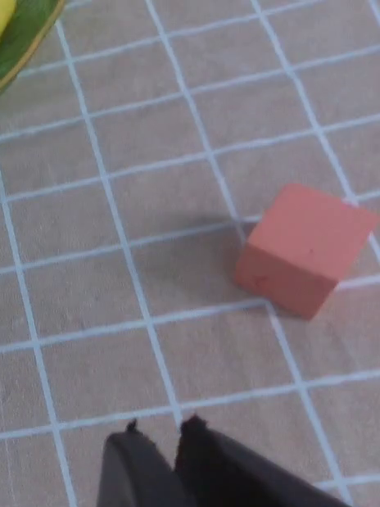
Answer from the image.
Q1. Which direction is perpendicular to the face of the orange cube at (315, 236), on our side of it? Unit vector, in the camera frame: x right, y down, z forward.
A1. [0.10, -0.48, -0.87]

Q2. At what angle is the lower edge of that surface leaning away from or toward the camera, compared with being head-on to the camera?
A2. 30° toward

